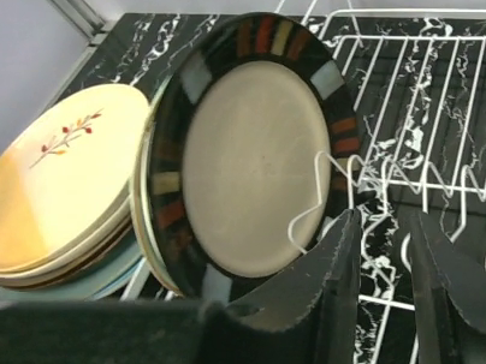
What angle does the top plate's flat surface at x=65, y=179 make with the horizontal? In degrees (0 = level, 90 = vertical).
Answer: 6 degrees
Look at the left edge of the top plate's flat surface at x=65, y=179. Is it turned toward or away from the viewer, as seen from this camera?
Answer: away from the viewer
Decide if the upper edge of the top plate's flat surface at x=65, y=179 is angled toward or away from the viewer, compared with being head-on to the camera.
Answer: away from the viewer
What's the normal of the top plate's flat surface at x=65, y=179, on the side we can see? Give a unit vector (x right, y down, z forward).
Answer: [-0.54, -0.50, -0.68]
